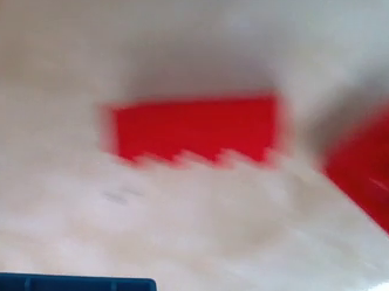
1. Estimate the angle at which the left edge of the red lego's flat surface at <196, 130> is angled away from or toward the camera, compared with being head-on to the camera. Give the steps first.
Normal (right, down, forward): (-0.17, 0.22, -0.96)
Result: 10 degrees away.
